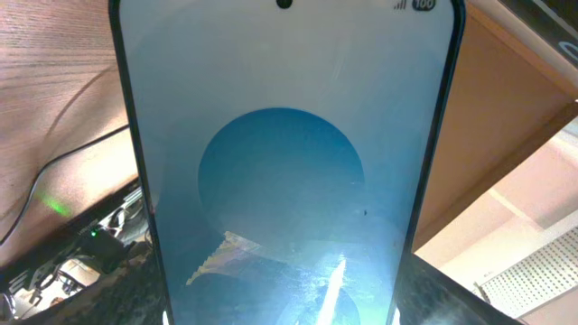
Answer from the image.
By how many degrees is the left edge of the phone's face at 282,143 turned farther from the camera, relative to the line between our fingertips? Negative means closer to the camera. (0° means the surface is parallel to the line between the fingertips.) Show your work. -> Normal (right, down, forward): x=-0.04, y=0.35, z=-0.94
Line between the fingertips: x=1.00, y=0.01, z=0.00
Result: 2
